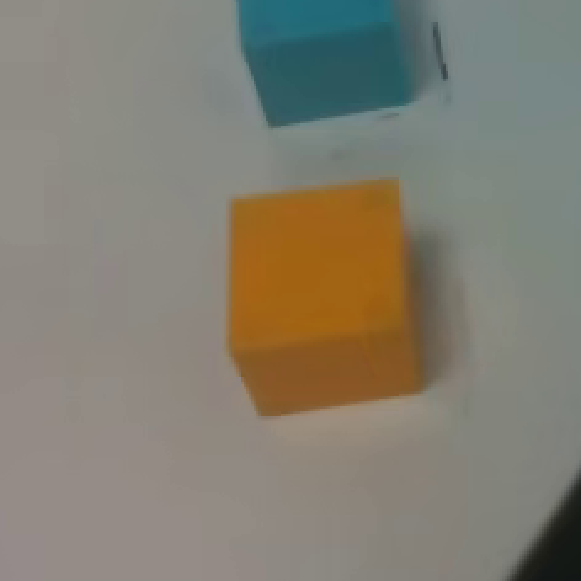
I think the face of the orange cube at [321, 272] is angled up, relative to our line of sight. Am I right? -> Yes
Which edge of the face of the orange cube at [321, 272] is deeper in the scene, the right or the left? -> The left edge
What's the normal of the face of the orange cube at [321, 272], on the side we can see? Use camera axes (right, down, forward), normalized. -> [-0.17, -0.47, -0.87]
